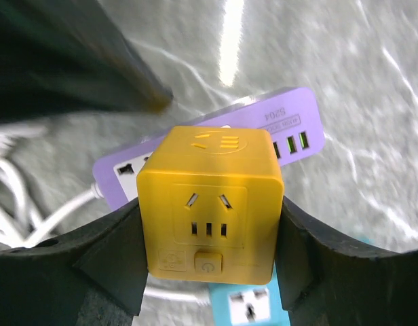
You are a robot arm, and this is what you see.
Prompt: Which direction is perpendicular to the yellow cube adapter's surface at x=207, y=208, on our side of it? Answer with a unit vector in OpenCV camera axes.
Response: [-0.12, 0.39, -0.91]

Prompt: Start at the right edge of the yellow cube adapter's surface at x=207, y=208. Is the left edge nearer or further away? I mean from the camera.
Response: Further away

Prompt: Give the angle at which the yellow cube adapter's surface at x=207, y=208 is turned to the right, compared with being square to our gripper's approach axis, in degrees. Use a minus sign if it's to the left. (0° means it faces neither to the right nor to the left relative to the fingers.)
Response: -4

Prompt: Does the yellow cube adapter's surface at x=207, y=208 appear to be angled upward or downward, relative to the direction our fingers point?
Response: Up

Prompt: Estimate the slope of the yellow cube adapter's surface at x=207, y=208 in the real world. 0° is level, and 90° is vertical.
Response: 13 degrees

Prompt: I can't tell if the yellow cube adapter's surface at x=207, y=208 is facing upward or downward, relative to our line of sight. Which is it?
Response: Down

